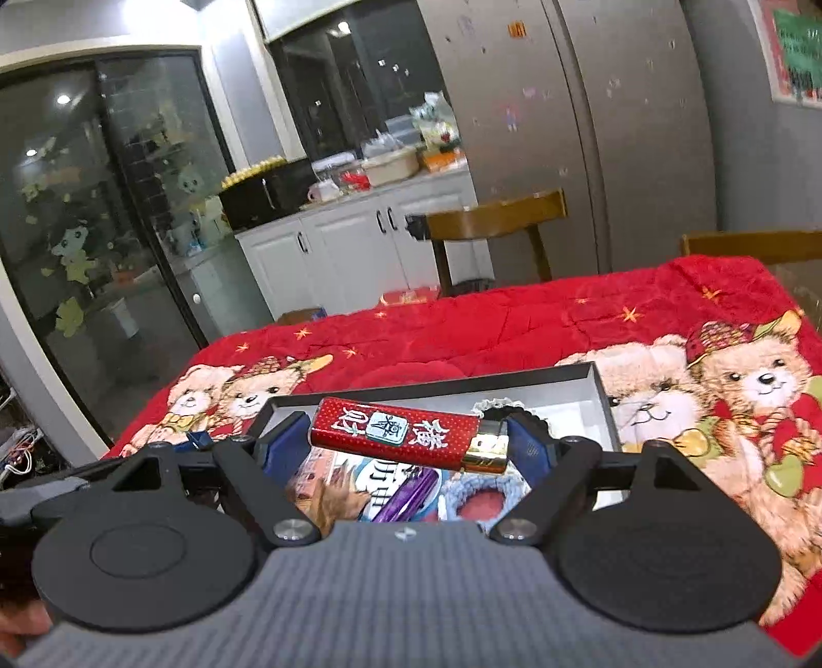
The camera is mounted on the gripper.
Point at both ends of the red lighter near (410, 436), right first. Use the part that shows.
(509, 450) and (312, 417)
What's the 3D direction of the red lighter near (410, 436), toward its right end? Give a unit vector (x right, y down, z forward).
(0.98, 0.12, -0.17)
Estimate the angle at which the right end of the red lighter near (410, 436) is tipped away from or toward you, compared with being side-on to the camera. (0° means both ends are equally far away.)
8° toward.
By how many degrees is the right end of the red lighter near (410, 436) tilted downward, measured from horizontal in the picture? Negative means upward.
9
